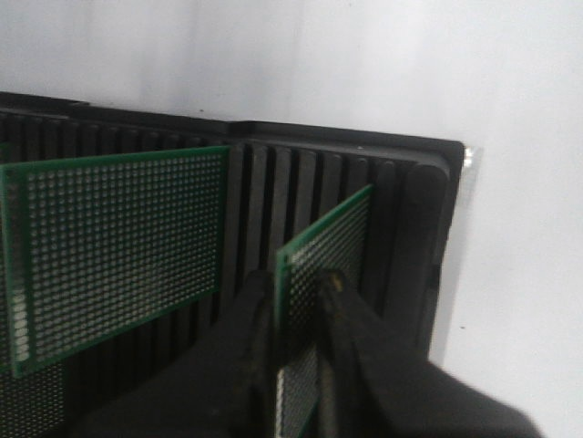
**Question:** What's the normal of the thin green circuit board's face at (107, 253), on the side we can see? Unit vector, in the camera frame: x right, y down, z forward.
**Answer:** (0.80, 0.25, -0.55)

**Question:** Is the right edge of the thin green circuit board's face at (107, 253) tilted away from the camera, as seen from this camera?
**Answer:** yes

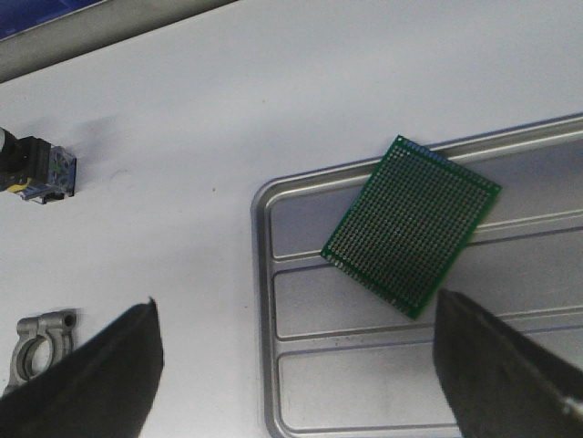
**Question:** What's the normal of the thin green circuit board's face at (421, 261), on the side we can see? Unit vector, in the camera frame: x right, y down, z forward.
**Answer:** (-0.29, -0.25, -0.92)

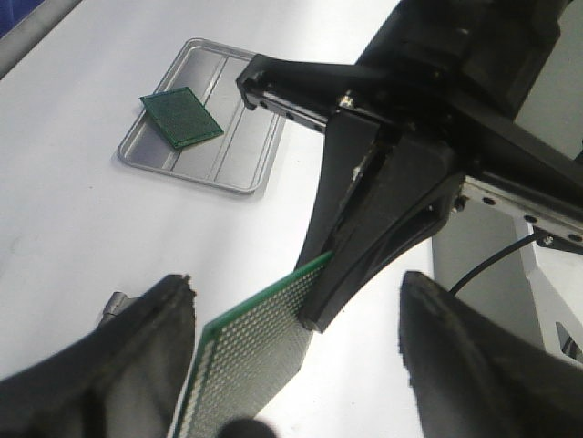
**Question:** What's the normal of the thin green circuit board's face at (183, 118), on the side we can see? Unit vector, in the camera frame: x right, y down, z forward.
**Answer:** (0.21, -0.61, -0.77)

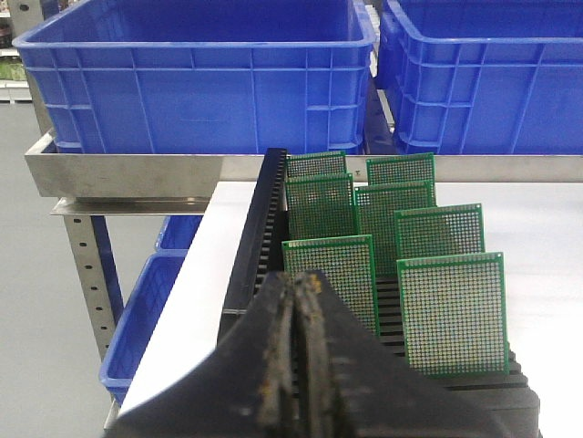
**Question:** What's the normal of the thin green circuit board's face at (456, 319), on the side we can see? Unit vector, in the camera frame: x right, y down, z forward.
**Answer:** (-0.08, 0.26, -0.96)

